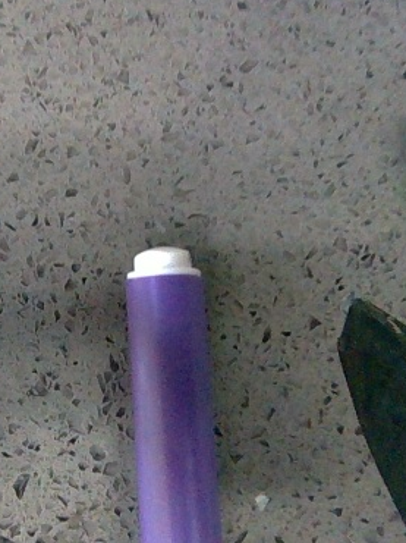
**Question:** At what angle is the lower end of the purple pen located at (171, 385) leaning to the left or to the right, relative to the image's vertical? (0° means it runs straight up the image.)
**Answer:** 5° to the right

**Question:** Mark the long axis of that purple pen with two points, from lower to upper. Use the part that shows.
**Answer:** (184, 542) and (159, 248)

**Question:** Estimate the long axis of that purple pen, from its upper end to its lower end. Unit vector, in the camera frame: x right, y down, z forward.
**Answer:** x=0.08, y=1.00, z=-0.03

